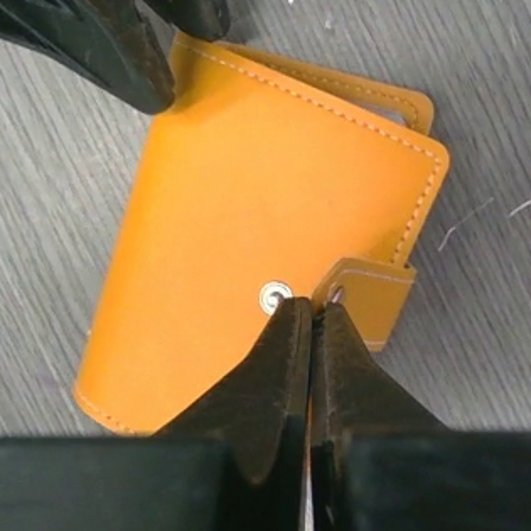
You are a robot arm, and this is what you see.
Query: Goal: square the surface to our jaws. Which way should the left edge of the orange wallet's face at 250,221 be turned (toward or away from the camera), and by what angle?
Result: Turn it 12° toward the camera
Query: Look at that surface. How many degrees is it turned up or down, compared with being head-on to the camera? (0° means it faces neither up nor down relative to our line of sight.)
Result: 4° down
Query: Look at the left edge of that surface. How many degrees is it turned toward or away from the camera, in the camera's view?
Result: 18° away from the camera
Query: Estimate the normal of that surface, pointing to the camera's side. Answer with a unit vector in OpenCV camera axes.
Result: x=-0.29, y=0.12, z=-0.95
